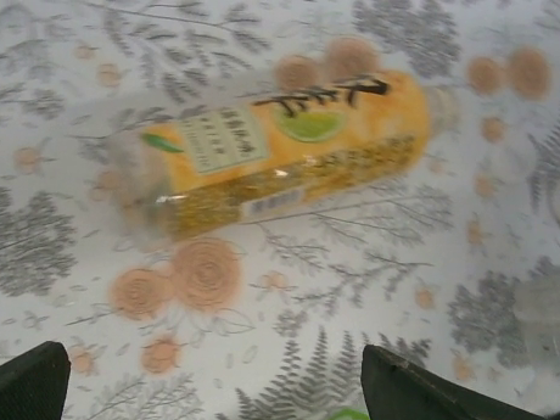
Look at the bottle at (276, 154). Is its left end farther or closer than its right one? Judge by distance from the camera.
closer
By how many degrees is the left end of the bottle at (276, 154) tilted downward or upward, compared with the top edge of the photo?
downward by 16°
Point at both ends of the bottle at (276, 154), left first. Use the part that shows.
(119, 200) and (457, 102)
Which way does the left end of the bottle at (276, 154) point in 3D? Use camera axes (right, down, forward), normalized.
x=-0.87, y=0.27, z=-0.41
